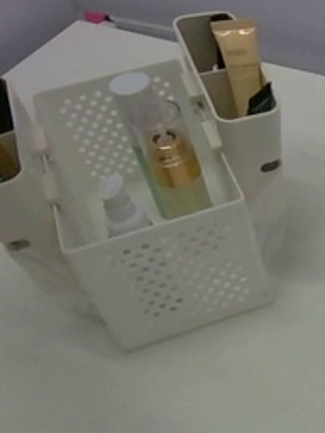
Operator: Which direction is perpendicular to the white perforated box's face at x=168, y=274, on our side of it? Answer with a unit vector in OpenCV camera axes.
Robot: [0.17, 0.58, -0.80]
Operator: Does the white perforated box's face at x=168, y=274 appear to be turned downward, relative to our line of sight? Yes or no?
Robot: yes
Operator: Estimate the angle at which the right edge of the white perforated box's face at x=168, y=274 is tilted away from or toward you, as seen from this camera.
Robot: 14° away
